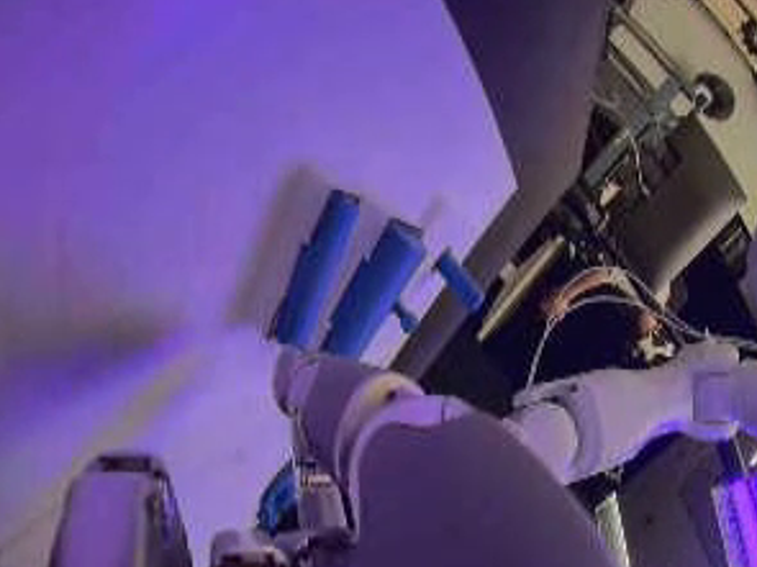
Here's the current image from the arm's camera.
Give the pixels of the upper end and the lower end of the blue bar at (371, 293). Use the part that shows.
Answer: (413, 228) and (332, 358)
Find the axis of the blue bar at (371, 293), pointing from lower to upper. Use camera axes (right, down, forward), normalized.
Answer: (0.58, -0.74, -0.34)
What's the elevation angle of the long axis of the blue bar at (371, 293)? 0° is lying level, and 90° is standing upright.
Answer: 2°
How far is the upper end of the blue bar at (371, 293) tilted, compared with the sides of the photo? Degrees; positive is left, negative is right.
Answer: -32
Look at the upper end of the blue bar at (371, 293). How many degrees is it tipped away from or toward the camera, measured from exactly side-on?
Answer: 22° toward
